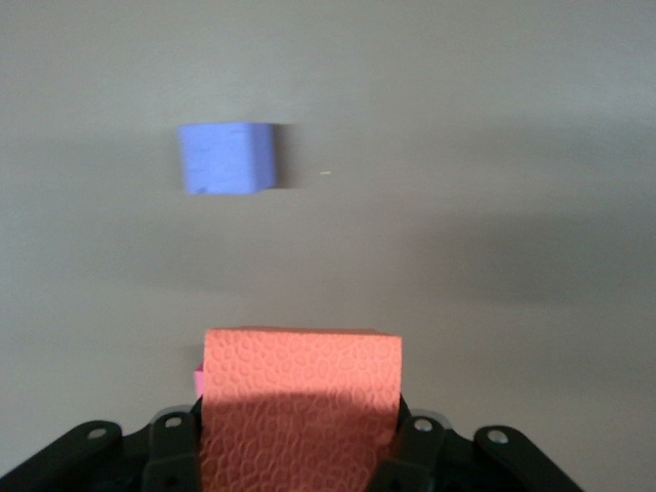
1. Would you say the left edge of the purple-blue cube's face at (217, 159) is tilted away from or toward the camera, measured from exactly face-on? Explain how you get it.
Normal (right, down, forward): (-0.15, 0.29, -0.94)
Result: Away from the camera.
